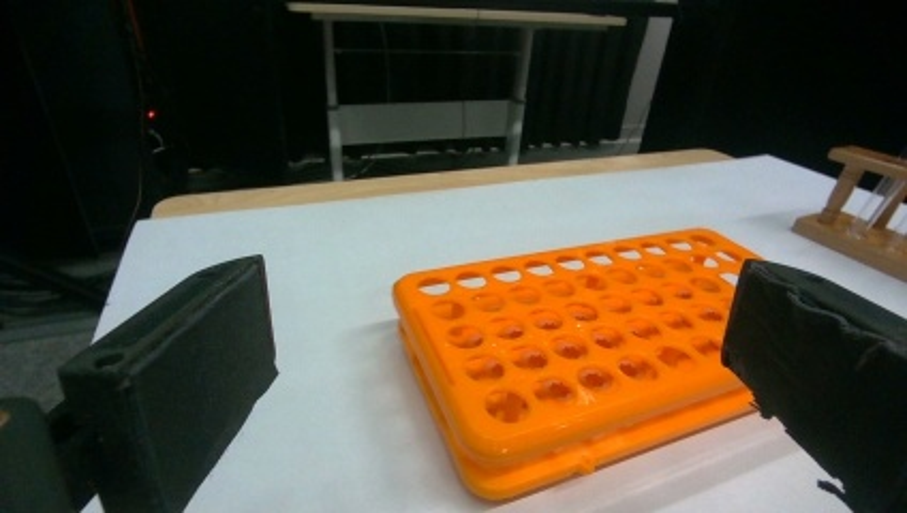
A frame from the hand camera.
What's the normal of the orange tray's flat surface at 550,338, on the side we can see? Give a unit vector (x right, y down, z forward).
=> [0.06, -0.85, -0.52]
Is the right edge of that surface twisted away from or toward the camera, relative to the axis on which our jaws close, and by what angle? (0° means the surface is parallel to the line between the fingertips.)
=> Away from the camera by 3°.
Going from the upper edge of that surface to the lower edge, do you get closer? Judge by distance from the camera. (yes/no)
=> Yes.
